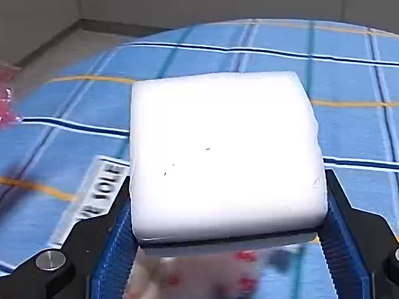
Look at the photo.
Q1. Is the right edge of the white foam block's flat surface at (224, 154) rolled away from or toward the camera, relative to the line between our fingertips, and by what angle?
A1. 0 deg

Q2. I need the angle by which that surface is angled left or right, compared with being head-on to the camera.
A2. 0 deg

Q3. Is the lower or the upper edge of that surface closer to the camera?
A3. lower

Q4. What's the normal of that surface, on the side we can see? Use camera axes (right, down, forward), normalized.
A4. [-0.05, -0.49, -0.87]

